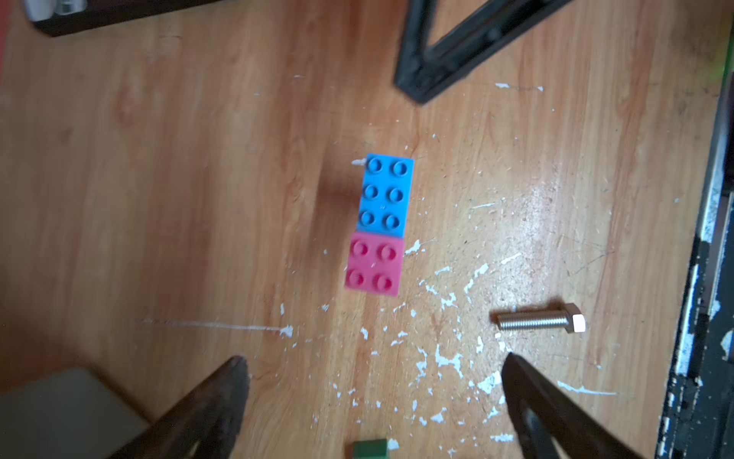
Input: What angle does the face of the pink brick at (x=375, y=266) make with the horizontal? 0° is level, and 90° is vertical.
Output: 4°
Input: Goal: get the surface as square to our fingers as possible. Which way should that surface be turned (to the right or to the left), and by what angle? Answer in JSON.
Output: {"turn": "right", "degrees": 5}
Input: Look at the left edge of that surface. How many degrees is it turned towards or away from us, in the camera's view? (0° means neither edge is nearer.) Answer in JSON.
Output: {"direction": "away", "degrees": 4}
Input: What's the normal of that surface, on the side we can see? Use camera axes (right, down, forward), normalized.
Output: (-0.09, -0.05, -0.99)
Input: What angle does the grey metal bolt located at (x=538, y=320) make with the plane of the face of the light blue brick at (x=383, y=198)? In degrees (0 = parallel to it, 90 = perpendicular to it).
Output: 7°
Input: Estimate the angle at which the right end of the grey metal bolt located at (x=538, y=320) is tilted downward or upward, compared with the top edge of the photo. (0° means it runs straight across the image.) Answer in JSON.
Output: {"direction": "up", "degrees": 3}
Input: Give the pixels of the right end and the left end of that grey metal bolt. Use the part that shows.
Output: (x=584, y=318) and (x=497, y=322)
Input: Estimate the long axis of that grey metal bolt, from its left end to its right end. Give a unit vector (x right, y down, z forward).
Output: (0.97, -0.11, -0.20)
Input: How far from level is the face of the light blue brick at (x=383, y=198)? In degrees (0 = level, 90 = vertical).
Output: 5°
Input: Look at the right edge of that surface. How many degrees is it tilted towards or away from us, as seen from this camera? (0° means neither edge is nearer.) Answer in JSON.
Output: {"direction": "towards", "degrees": 1}
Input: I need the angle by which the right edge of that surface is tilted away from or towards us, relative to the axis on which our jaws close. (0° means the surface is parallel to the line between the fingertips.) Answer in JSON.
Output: {"direction": "towards", "degrees": 4}
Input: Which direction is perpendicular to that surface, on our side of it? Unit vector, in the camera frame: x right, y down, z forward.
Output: (-0.09, -0.06, -0.99)
